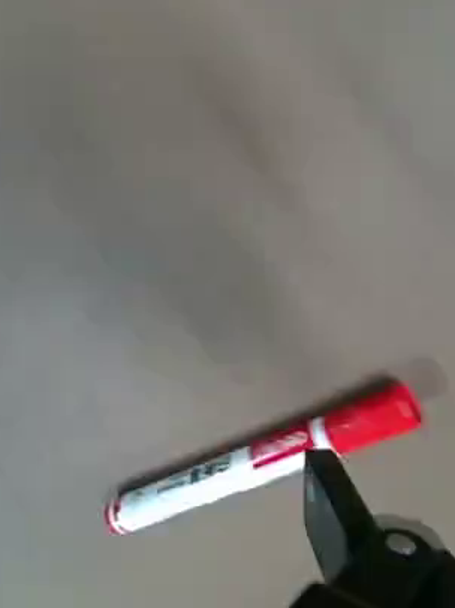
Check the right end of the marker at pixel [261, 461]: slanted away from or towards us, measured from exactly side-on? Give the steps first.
Ends: right [417, 399]; left [106, 522]
Axis, left to right (right, down, forward): x=0.80, y=-0.45, z=-0.40
Result: Towards.
